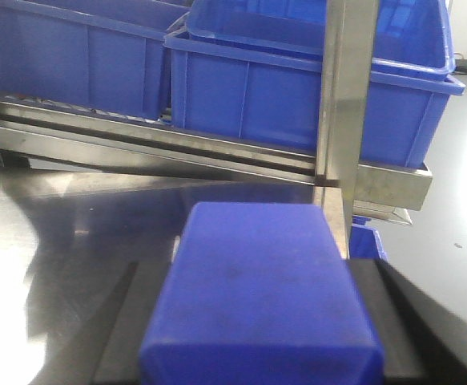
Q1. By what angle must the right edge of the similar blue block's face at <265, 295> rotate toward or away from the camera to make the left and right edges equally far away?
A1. turn it 1° away from the camera

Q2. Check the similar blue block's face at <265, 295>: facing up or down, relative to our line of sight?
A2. up

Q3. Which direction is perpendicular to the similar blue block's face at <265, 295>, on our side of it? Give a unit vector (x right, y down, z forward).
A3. x=-0.05, y=-0.90, z=-0.43

